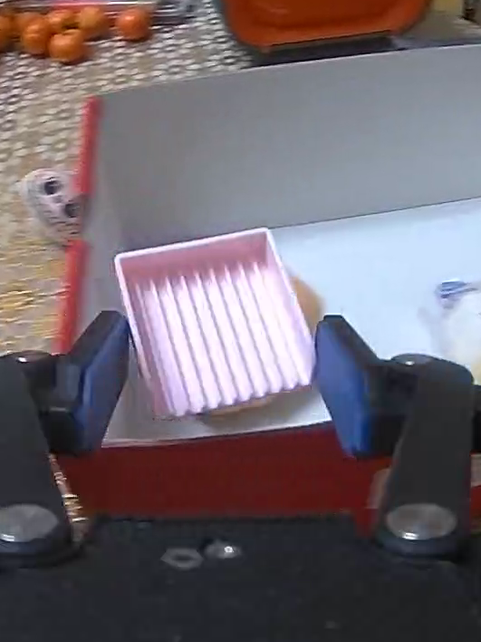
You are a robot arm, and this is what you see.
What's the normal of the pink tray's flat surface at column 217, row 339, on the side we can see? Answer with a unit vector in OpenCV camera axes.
(-0.09, -0.30, -0.95)
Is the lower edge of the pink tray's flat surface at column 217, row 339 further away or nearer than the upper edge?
nearer
